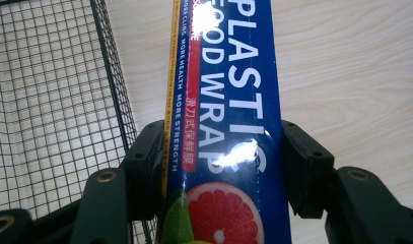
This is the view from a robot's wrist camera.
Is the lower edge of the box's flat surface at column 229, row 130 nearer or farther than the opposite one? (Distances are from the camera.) Nearer
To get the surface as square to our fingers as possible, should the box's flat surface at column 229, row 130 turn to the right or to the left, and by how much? Turn it 7 degrees left
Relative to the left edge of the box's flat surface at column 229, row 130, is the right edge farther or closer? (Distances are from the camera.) Farther
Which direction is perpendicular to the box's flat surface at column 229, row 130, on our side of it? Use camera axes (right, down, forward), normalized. x=0.14, y=-0.31, z=-0.94
